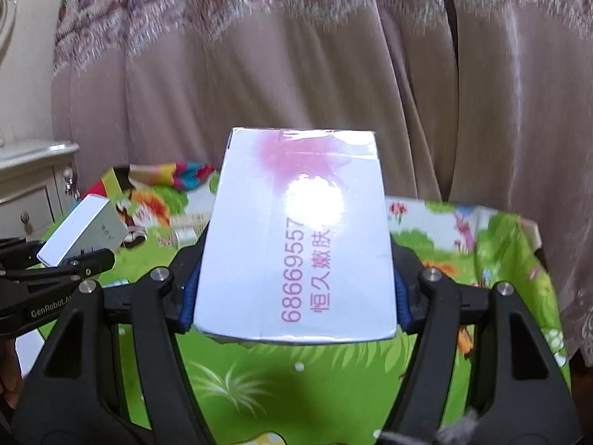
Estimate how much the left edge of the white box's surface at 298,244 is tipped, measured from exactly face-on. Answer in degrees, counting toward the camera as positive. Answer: 1
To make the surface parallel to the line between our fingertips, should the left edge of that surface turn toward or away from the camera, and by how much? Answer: 0 degrees.
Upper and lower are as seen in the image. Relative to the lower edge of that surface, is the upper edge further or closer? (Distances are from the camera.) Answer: Further.
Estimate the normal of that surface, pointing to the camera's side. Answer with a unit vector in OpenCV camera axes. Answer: x=0.01, y=-0.40, z=-0.92
